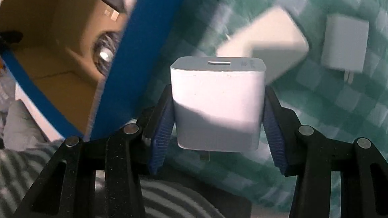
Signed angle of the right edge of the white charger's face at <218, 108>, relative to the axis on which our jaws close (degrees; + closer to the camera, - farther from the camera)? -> 4
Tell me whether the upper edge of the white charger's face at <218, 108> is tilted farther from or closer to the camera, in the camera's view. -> Closer
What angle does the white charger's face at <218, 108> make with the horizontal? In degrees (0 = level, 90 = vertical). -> 9 degrees
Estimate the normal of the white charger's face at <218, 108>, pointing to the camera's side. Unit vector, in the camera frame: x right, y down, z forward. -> x=-0.17, y=0.48, z=-0.86
